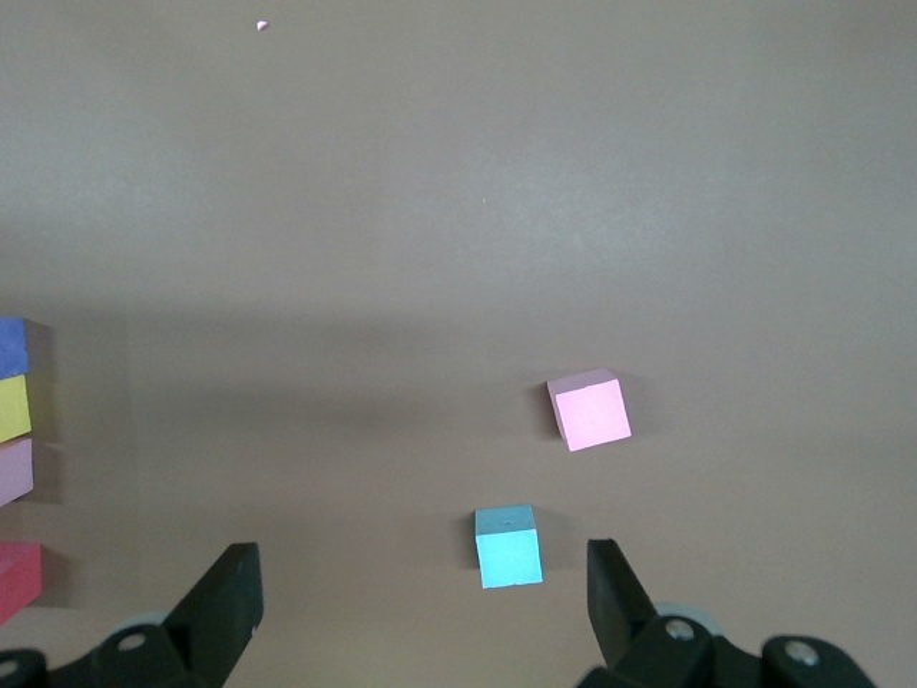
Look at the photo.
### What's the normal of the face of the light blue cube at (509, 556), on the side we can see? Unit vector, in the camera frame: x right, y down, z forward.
x=0.00, y=0.14, z=-0.99

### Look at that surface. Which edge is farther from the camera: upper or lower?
the lower edge

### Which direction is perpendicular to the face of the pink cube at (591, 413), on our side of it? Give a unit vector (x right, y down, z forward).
x=-0.03, y=0.13, z=-0.99

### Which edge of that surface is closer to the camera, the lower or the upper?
the upper edge

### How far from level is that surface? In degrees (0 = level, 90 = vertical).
1 degree

